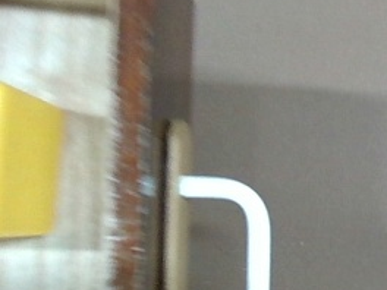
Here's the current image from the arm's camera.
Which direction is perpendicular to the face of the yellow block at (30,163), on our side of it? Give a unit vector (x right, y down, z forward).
[0.98, 0.10, -0.17]
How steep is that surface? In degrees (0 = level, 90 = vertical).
86 degrees
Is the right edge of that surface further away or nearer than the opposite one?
further away
